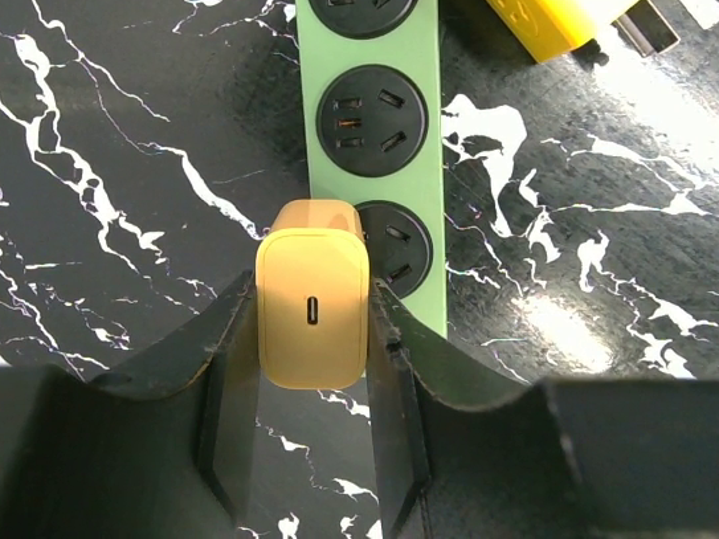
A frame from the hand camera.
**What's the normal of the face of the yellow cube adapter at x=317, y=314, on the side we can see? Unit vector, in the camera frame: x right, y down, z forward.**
(0.02, 0.37, -0.93)

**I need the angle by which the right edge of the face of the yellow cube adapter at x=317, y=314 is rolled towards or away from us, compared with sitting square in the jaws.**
towards by 3 degrees

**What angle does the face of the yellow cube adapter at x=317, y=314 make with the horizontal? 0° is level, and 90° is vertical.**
10 degrees

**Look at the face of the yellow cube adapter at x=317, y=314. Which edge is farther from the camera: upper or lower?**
lower

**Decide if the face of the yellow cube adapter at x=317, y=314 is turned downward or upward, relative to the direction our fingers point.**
up

